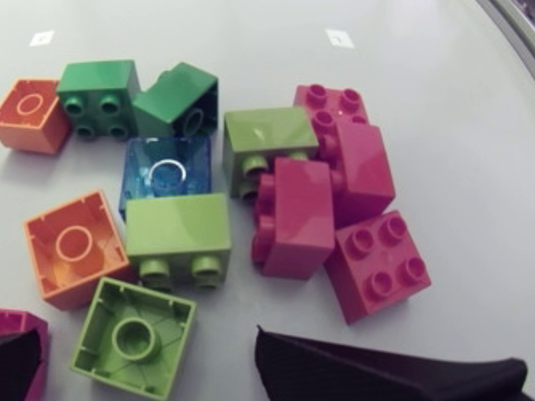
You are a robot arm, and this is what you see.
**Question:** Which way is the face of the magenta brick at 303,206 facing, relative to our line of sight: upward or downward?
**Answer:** Up

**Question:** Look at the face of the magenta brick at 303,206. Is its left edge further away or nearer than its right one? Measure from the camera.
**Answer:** Nearer

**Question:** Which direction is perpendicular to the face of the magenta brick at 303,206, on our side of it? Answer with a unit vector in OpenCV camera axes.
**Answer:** [0.14, -0.49, -0.86]

